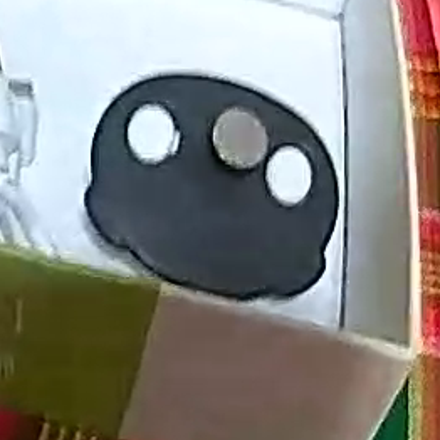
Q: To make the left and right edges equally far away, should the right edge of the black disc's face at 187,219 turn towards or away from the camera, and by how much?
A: Turn it 6 deg towards the camera.
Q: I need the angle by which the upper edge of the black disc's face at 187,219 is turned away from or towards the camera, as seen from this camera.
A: 15 deg away from the camera.
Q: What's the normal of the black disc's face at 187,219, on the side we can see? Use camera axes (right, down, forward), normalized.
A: [0.13, -0.25, -0.96]
